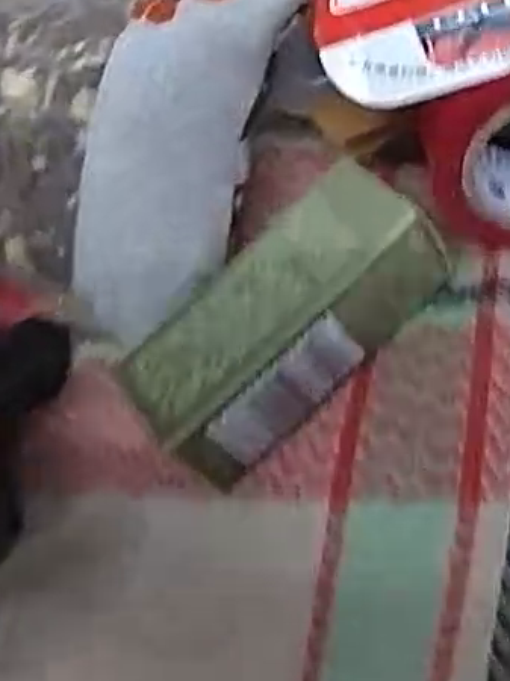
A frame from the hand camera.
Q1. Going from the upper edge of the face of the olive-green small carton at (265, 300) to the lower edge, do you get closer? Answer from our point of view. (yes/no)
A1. yes

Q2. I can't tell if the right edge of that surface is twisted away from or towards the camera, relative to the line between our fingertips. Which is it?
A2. towards the camera

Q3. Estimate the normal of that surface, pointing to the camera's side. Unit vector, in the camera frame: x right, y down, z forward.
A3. (-0.42, -0.40, -0.81)

